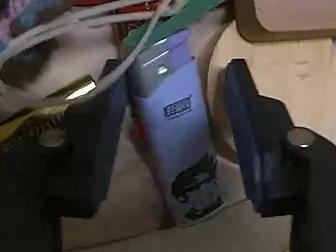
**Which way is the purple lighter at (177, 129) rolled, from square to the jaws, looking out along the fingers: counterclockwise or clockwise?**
Counterclockwise.

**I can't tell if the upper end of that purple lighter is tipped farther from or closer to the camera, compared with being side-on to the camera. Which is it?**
Closer to the camera.

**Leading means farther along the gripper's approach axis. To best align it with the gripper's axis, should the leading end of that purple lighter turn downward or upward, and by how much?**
Turn it 75 degrees downward.

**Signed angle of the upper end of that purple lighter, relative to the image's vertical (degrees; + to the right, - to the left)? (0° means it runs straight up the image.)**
-13

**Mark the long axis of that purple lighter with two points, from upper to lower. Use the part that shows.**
(156, 35) and (198, 222)

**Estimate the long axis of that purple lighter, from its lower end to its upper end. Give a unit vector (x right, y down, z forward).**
[-0.20, -0.90, -0.38]

